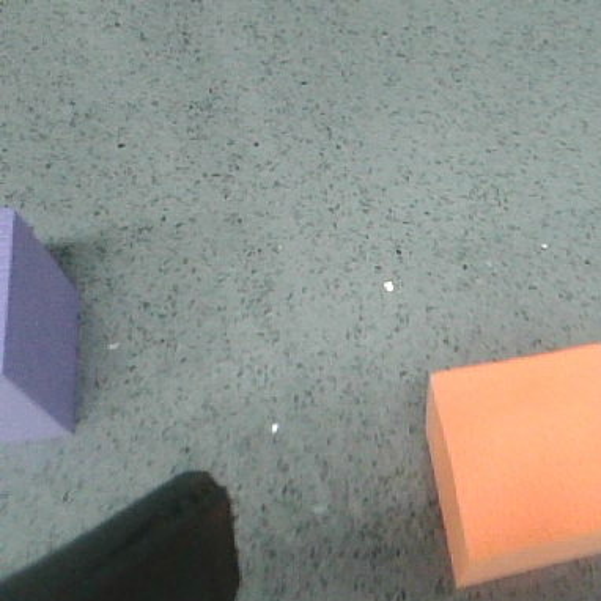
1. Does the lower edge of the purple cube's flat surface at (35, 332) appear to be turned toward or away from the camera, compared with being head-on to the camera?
Toward the camera
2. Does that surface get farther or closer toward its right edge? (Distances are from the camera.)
Farther
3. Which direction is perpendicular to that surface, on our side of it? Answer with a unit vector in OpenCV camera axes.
[0.99, -0.10, -0.07]
